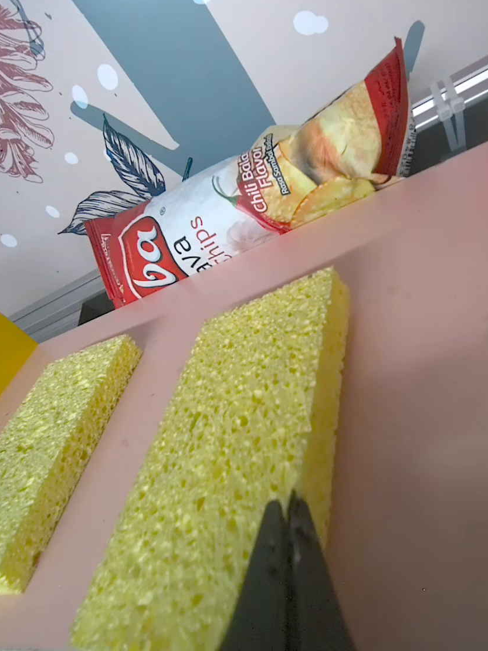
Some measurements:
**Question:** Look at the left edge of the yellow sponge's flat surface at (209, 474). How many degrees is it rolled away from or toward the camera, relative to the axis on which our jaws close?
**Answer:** away by 31°

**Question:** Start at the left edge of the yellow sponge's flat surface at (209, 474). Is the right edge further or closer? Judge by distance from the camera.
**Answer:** closer

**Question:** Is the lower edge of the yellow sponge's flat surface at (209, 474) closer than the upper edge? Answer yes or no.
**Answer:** yes

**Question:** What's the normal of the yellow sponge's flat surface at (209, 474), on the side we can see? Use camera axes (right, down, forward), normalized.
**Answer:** x=-0.56, y=-0.66, z=-0.50

